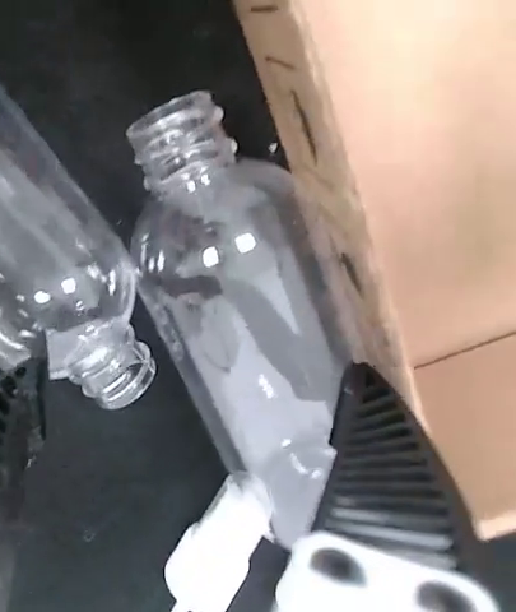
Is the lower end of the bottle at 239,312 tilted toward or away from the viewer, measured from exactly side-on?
Away.
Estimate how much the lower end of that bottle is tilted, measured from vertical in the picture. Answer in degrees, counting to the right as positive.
18
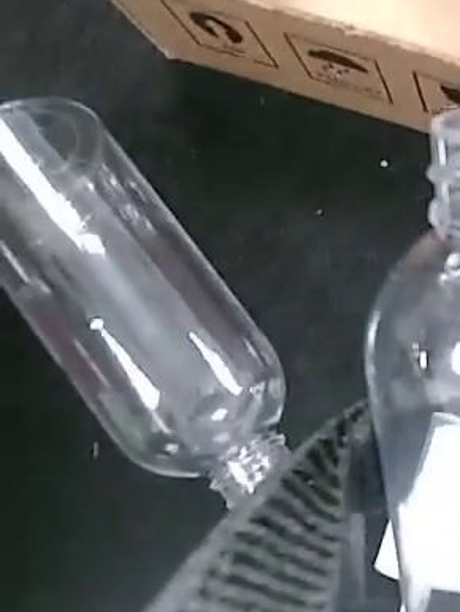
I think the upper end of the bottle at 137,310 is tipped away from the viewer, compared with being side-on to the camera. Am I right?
Yes.
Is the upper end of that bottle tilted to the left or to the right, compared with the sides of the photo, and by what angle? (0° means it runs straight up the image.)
32° left.
